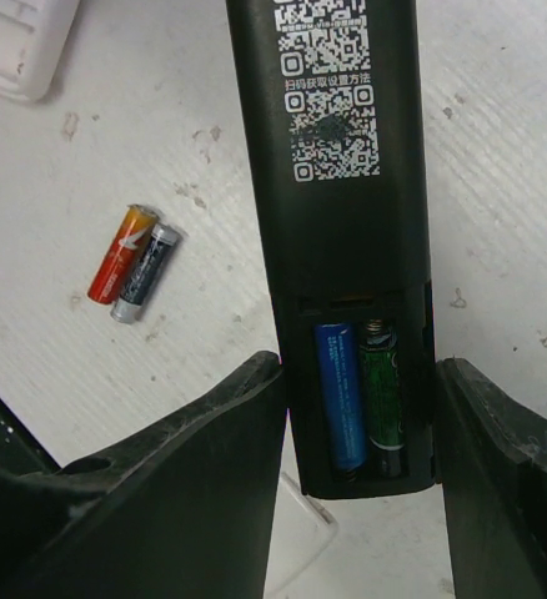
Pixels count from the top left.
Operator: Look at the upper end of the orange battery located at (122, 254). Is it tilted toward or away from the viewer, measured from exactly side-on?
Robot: Toward the viewer
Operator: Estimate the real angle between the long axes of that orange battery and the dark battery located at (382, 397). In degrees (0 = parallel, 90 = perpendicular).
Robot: 38 degrees
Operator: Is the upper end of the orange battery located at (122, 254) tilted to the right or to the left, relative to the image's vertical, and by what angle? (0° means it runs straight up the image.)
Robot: To the right by 27 degrees
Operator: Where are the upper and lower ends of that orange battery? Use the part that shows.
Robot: (146, 207) and (97, 302)
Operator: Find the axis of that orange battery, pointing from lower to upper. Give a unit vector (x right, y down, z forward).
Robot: [0.48, -0.85, -0.22]
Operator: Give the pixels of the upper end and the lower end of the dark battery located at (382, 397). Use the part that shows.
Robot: (373, 319) and (391, 477)
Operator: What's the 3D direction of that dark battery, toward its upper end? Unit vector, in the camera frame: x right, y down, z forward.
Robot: [-0.16, -0.93, -0.32]
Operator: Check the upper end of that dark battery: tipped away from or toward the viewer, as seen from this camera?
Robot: Toward the viewer
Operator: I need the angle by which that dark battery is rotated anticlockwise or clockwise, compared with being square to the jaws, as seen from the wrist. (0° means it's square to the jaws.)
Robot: Anticlockwise by 7 degrees
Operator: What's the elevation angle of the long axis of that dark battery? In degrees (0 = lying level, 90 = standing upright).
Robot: 15 degrees
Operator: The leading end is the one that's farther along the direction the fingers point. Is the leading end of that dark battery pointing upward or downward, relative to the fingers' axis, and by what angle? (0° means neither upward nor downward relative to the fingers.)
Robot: Upward by 60 degrees
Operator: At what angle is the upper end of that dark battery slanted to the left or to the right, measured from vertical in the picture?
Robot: To the left by 6 degrees
